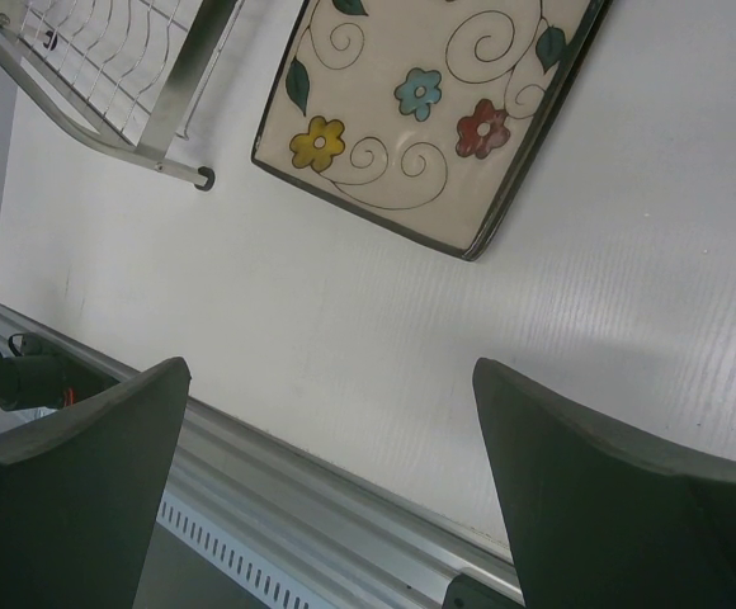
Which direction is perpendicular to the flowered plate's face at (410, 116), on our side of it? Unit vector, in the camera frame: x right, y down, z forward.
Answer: (-0.48, -0.06, -0.88)
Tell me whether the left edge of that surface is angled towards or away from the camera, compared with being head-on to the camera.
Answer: away from the camera
